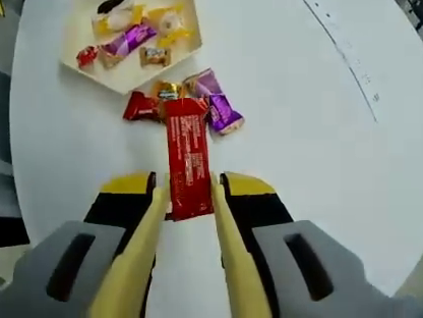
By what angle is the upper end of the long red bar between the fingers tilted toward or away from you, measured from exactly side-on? away by 8°
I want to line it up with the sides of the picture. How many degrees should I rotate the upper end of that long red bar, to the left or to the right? turn it right by 3°
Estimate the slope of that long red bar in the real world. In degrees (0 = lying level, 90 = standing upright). 1°
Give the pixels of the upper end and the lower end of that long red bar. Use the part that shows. (185, 97) and (191, 219)
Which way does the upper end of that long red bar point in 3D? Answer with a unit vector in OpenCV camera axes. [-0.08, -0.99, 0.12]
